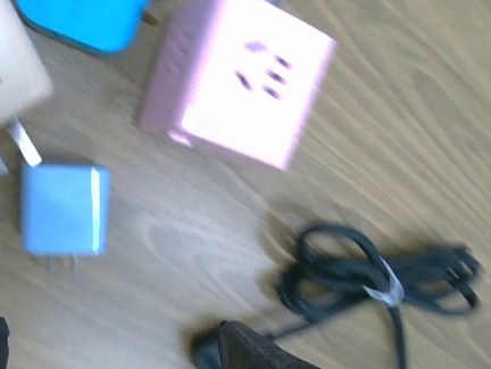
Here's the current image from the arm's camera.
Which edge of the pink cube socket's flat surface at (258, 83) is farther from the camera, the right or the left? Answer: the right edge
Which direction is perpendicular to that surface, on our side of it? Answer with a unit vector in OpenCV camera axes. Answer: x=0.49, y=0.12, z=-0.86
